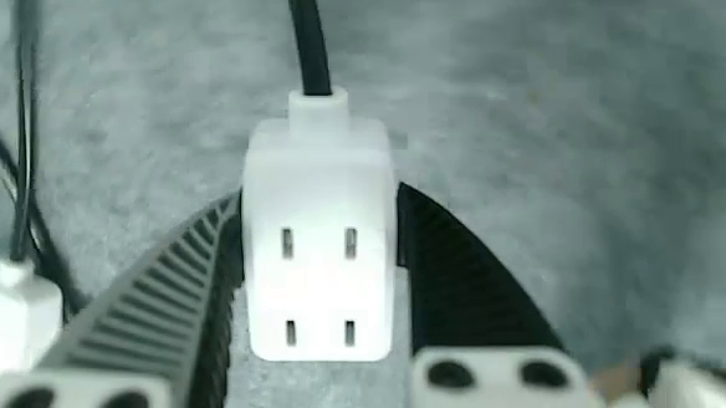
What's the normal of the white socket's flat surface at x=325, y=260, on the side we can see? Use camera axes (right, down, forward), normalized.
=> x=0.05, y=0.38, z=-0.92
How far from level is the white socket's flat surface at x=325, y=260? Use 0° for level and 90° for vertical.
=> 13 deg
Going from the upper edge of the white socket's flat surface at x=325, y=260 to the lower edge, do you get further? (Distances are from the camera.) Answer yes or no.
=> yes
